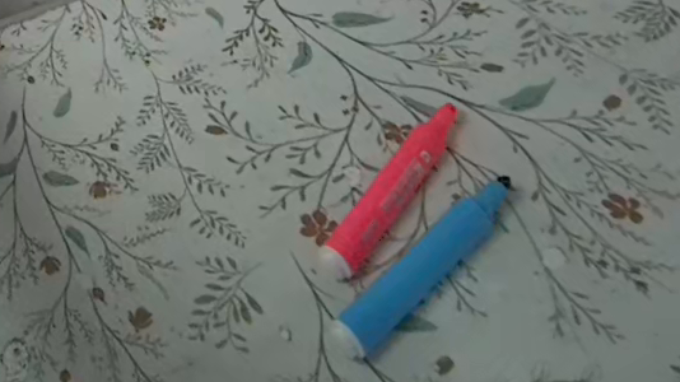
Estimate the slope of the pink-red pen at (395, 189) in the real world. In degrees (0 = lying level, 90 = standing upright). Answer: 1°
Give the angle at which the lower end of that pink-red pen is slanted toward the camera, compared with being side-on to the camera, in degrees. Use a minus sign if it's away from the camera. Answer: 34
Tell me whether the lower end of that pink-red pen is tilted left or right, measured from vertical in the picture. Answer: Left
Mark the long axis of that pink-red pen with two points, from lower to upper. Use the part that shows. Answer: (334, 269) and (455, 107)
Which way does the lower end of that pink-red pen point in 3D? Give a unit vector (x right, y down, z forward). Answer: [-0.53, 0.65, -0.54]
